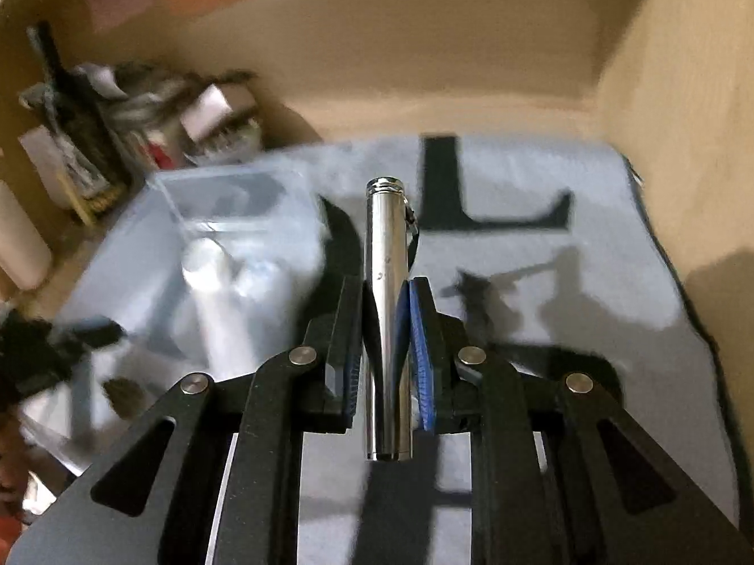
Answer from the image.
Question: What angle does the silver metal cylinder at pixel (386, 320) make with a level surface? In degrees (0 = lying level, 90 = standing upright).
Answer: 14 deg

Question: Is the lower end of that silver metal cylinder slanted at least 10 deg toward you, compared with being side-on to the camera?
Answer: yes

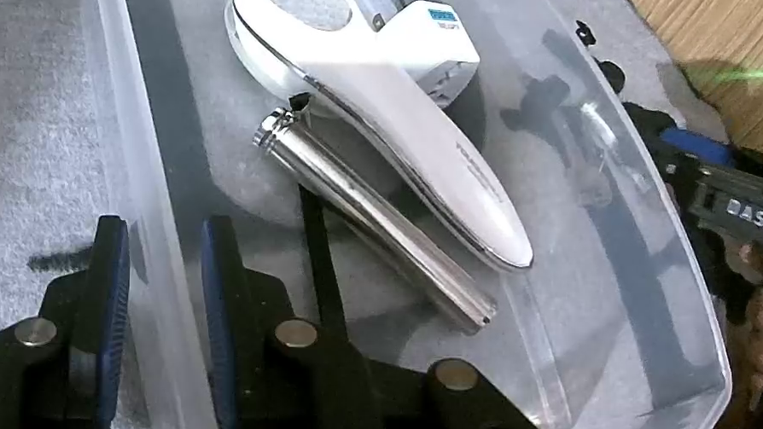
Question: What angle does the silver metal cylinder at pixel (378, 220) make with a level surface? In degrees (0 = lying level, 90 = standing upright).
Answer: 2 deg

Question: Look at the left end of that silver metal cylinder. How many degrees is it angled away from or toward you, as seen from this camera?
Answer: toward me by 9 deg

